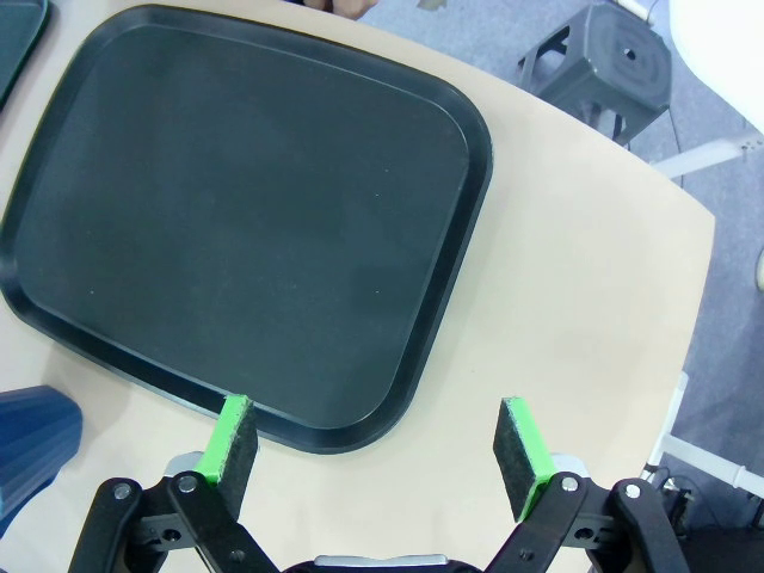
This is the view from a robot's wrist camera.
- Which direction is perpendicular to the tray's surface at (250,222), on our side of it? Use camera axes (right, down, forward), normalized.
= [0.09, 0.00, -1.00]
